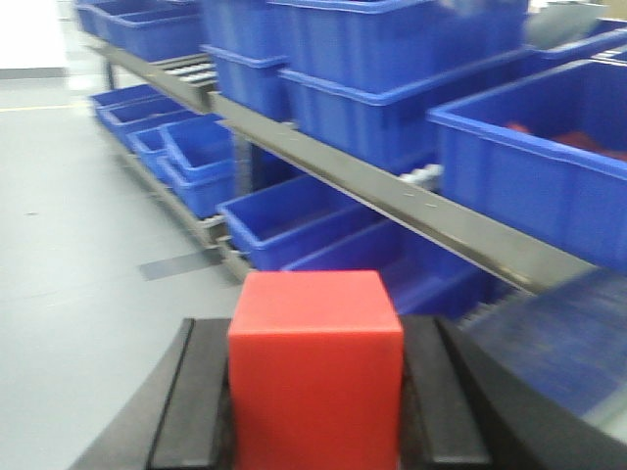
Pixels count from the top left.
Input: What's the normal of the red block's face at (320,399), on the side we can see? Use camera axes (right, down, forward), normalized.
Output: (0.07, 0.38, -0.92)
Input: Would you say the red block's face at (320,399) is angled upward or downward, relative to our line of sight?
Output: Downward
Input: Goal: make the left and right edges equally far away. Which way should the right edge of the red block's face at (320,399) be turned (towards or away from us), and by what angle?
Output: Turn it 6 degrees towards us
